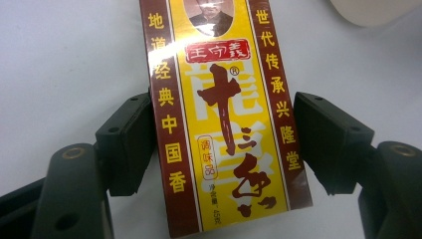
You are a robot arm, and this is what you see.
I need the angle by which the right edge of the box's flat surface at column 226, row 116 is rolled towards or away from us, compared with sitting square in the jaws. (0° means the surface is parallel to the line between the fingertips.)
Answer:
8° away from us.
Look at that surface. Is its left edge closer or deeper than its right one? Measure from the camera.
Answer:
Closer.
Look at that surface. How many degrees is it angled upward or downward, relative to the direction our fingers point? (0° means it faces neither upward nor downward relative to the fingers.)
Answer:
27° upward.
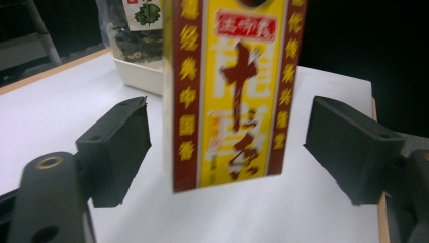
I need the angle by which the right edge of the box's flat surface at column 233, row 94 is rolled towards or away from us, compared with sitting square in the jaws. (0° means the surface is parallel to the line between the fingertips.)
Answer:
19° away from us.
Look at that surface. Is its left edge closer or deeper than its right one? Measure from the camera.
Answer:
Closer.
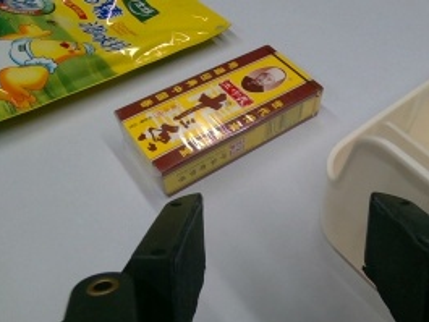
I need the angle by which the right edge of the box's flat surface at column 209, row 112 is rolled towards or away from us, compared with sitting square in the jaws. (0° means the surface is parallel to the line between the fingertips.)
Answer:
2° away from us.
